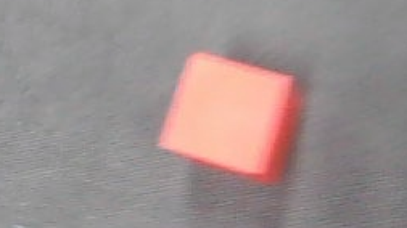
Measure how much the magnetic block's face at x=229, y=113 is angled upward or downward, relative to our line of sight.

13° upward.

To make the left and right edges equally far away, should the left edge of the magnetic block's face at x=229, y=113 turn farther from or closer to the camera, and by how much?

Turn it 11° closer to the camera.

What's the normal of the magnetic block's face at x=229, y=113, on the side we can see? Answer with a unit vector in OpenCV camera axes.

[-0.22, -0.22, -0.95]

